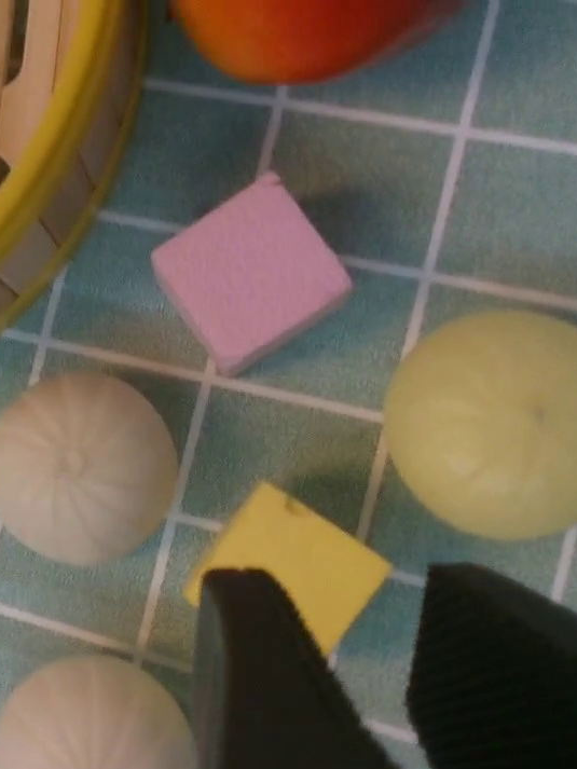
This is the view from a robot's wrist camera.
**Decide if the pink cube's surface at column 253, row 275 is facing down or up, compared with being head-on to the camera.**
Up

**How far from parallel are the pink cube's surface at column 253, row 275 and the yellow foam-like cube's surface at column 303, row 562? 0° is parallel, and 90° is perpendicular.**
0°

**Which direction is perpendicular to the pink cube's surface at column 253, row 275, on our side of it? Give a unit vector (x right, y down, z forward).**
[0.06, -0.08, -0.99]

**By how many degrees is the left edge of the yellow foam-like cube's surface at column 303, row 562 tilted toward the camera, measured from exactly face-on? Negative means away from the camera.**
4

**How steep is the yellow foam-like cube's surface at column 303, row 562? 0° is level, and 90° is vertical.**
1°

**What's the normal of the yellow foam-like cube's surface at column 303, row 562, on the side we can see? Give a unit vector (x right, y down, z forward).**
[0.06, -0.07, -1.00]

